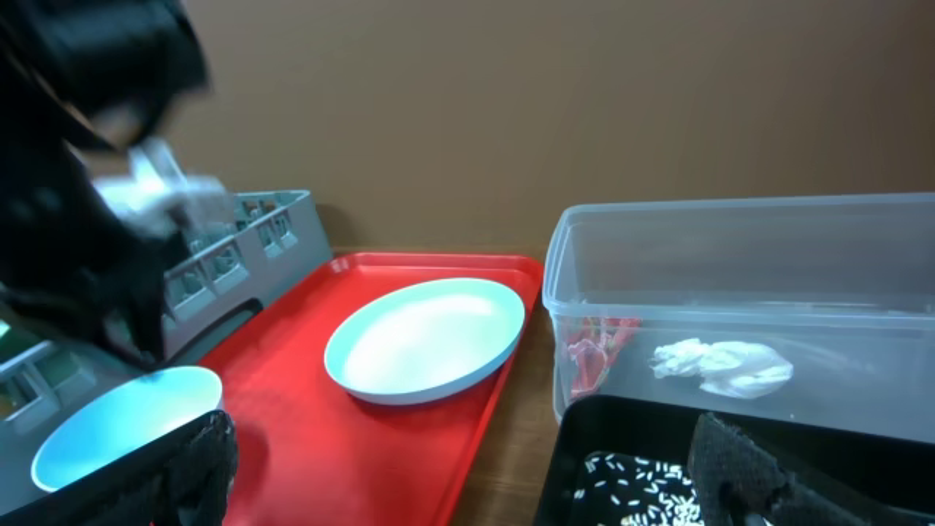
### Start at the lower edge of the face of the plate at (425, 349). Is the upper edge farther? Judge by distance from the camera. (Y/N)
Y

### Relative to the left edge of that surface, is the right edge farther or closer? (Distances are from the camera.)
closer

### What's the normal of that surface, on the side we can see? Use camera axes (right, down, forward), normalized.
[-0.15, -0.89, -0.44]

